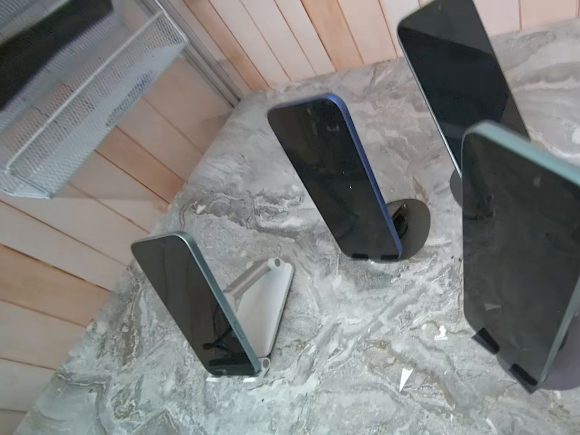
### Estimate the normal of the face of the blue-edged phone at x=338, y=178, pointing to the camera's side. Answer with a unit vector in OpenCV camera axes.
[-0.53, 0.64, -0.56]

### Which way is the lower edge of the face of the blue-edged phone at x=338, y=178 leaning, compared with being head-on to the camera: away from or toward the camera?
away from the camera

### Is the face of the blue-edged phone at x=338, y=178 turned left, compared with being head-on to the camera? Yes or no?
yes

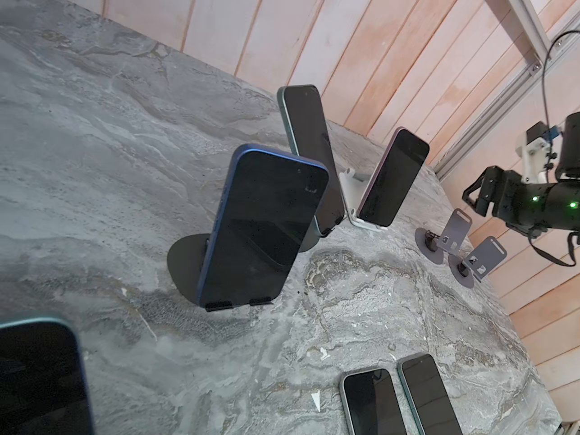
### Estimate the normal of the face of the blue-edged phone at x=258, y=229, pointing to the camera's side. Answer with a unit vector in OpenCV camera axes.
[0.35, 0.62, -0.70]

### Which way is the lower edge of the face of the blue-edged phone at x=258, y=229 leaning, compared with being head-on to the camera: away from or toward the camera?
away from the camera

